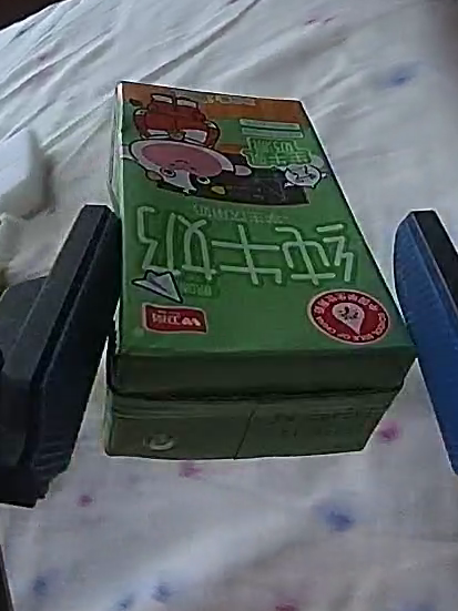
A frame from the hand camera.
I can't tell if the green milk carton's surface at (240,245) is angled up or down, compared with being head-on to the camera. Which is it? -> Up.
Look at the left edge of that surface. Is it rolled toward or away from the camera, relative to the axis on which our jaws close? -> Toward.
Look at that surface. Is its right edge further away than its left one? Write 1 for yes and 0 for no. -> 1
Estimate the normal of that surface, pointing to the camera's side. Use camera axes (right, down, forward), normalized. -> (0.12, -0.66, -0.74)
